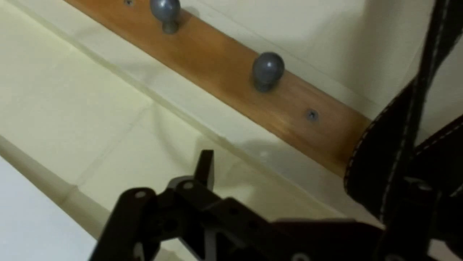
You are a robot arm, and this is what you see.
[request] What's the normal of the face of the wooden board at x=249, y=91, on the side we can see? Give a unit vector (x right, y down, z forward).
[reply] x=-0.05, y=-0.26, z=-0.97
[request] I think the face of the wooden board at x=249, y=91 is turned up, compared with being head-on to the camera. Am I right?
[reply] Yes
